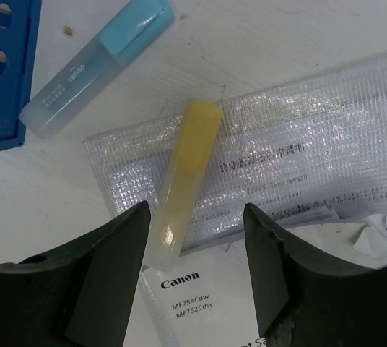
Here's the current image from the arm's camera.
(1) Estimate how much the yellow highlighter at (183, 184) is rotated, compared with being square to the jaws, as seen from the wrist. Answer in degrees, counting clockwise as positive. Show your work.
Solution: Ends: upper (207, 101); lower (158, 268)
Axis, lower to upper (right, down, forward): x=0.28, y=-0.92, z=-0.26
Fingers: x=0.04, y=-0.77, z=0.64
Result: 20
